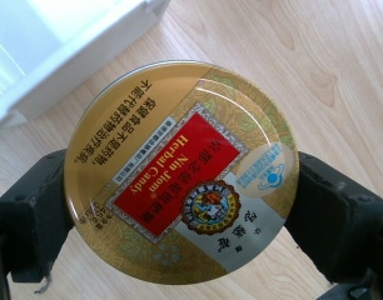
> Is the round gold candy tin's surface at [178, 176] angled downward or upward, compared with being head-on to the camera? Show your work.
Normal (right, down, forward): [0.16, 0.18, -0.97]
Result: down
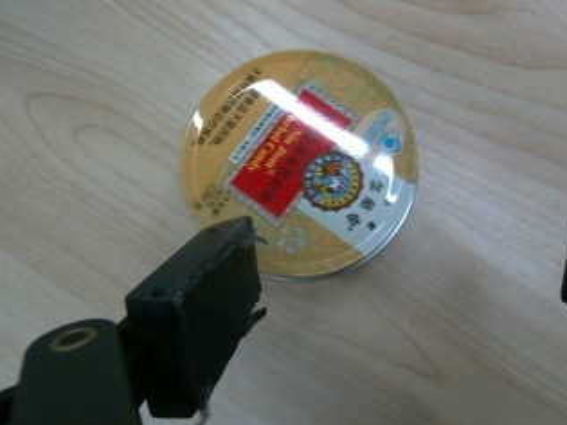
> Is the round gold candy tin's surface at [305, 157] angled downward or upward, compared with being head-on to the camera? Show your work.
Normal (right, down, forward): [-0.21, -0.15, -0.97]
Result: up
